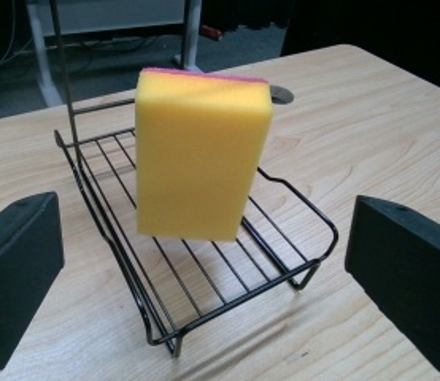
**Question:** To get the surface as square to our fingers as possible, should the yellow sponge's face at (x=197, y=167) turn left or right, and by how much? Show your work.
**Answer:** Normal (right, down, forward): x=0.07, y=0.69, z=-0.72
Fingers: x=-0.14, y=-0.30, z=0.94
Result: turn it 2° right

